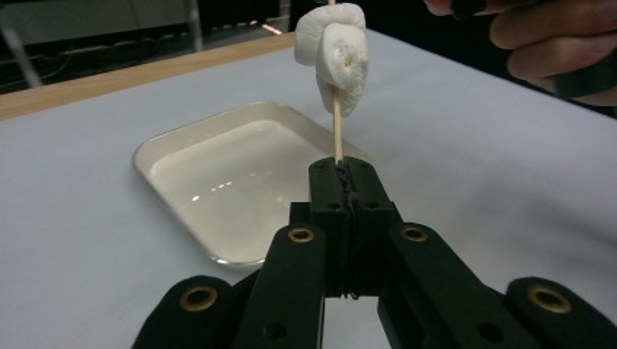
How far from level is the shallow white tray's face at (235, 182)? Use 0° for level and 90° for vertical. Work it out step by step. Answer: Normal (right, down, forward): x=0.09, y=-0.74, z=-0.66
Up: x=0.09, y=-0.74, z=-0.66
Result: 0 degrees.
